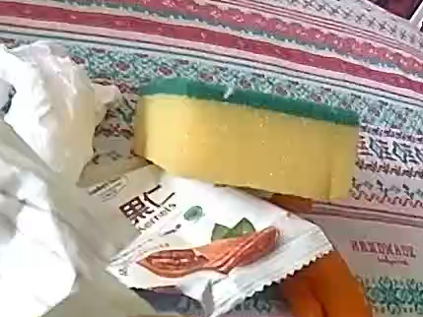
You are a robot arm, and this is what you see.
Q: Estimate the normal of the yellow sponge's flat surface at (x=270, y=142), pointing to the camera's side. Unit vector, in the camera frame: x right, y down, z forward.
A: x=0.28, y=0.09, z=-0.95
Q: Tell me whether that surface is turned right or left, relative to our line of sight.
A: right
